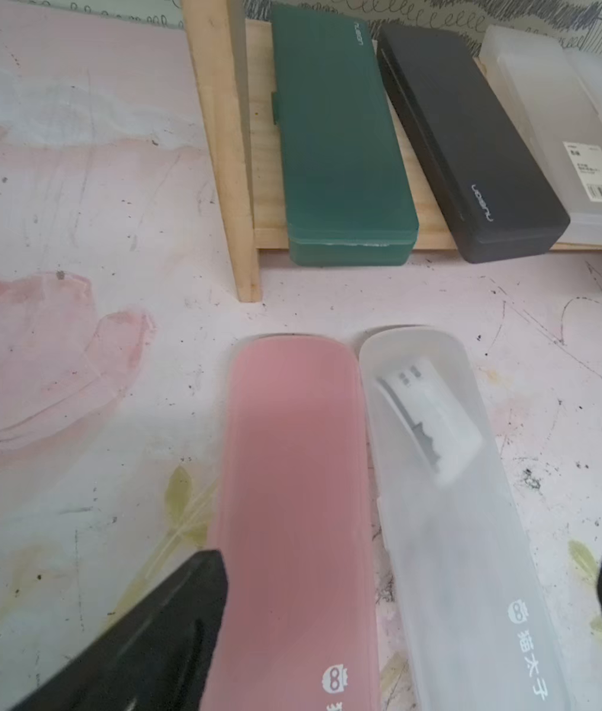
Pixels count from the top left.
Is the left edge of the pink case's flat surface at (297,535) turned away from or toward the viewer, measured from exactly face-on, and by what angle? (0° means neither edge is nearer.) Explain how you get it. Normal (right, down, forward): (0.03, -0.48, -0.88)
Result: 1 degree toward.
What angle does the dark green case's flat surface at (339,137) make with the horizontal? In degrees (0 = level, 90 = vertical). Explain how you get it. Normal (right, down, forward): (0.01, -0.45, -0.89)
Up: (0.00, -0.47, -0.88)
Result: 1 degree.
